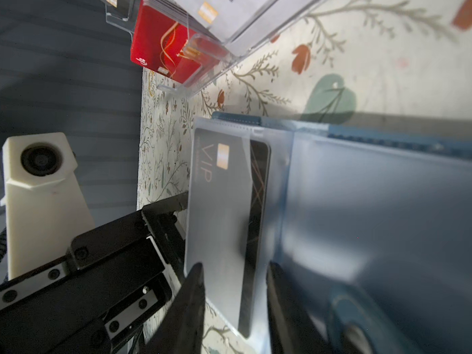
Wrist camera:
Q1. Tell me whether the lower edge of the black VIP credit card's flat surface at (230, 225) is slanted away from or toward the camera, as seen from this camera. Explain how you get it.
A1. Normal (right, down, forward): [-0.73, 0.09, -0.68]
Result: away

